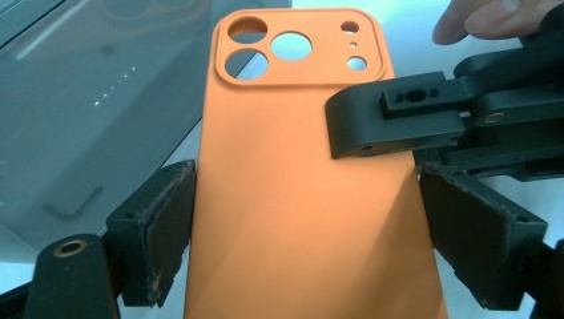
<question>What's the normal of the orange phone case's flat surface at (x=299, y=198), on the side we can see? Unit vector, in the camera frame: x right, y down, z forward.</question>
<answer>[0.01, -0.37, -0.93]</answer>
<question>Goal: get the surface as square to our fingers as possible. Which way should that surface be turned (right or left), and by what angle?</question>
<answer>Turn it left by 1 degree</answer>
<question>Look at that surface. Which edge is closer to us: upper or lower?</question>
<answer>Lower</answer>
